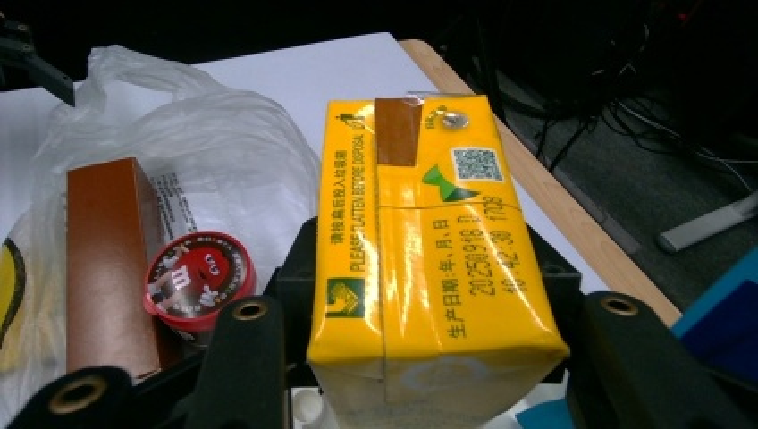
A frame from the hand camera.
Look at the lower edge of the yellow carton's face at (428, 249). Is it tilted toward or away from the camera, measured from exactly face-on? Toward
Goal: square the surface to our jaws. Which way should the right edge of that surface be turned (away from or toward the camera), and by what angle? Turn it away from the camera by 4 degrees
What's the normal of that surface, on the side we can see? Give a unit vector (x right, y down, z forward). [-0.06, -0.50, -0.87]
